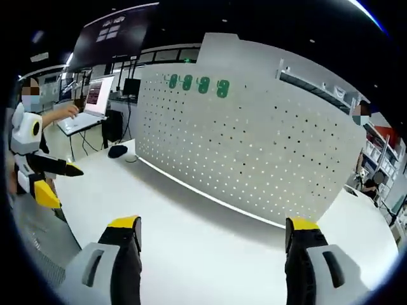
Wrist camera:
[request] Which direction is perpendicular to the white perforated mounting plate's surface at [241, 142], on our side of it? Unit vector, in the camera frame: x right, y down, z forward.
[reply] [-0.45, 0.29, -0.84]
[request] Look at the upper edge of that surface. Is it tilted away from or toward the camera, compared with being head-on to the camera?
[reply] Toward
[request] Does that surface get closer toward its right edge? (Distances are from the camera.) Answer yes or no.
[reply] Yes
